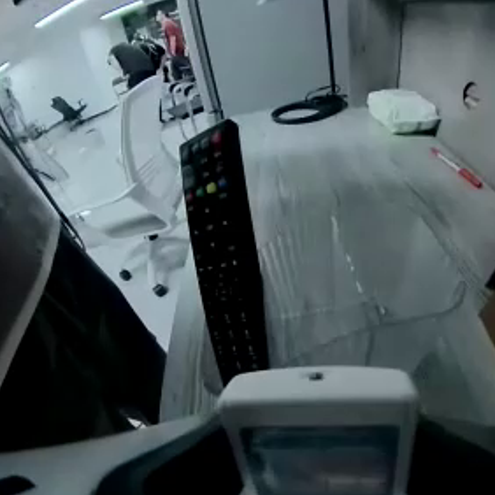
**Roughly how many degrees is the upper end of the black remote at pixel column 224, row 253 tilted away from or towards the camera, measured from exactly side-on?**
Away by 4 degrees.

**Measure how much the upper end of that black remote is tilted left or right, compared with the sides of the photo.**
Left by 8 degrees.

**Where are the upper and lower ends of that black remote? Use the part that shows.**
column 210, row 121 and column 248, row 378

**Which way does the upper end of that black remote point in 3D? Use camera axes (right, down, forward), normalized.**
(-0.14, -0.99, 0.07)

